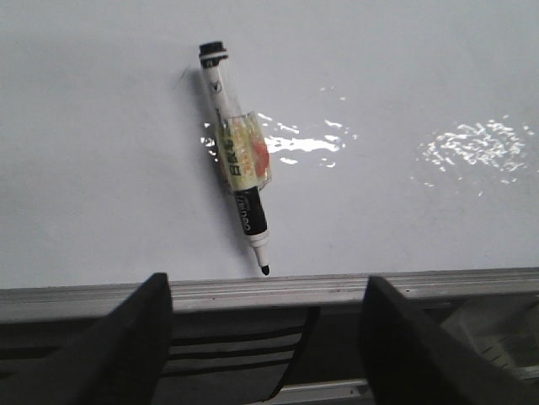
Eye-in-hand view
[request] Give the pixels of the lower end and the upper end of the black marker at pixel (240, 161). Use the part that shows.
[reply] (266, 274) and (211, 42)
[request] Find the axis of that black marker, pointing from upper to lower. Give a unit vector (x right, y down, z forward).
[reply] x=0.20, y=0.92, z=0.32
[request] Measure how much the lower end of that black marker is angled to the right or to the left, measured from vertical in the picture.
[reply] 13 degrees to the right
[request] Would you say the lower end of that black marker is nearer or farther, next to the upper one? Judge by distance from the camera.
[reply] farther
